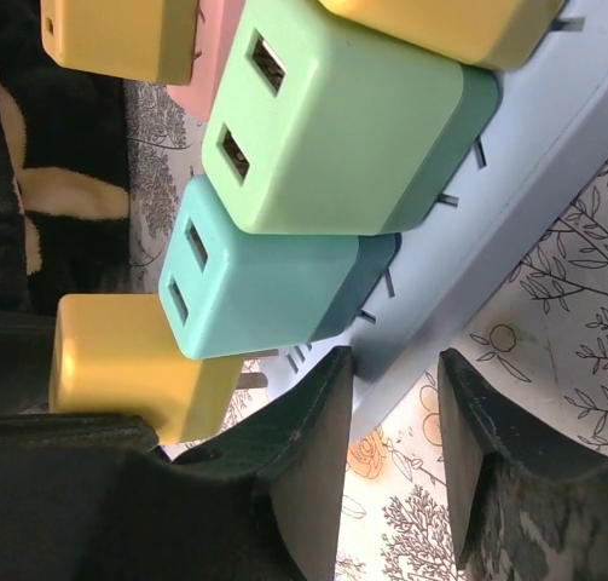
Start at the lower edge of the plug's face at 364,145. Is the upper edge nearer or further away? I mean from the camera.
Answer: nearer
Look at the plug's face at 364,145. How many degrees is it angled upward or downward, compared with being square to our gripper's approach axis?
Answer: downward by 8 deg
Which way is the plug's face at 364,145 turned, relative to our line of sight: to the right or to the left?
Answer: to the right
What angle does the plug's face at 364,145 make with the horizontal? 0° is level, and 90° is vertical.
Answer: 88 deg
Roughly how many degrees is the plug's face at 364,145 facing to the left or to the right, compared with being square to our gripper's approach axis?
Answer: to the right by 31 deg
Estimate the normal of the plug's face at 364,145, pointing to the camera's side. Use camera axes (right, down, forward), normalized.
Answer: (0.42, 0.72, -0.54)
